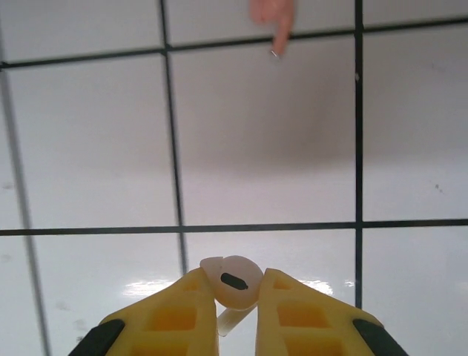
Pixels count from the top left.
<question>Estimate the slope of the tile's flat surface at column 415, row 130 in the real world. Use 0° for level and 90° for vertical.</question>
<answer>0 deg</answer>
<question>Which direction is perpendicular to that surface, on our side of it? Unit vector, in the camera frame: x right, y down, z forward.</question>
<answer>[-0.10, 0.14, -0.99]</answer>
